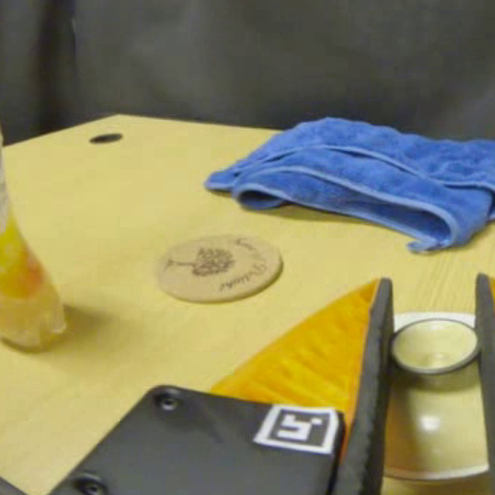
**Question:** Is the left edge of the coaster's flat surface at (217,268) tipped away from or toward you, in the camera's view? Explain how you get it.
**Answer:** Normal (right, down, forward): (-0.16, -0.85, -0.50)
Result: Away.

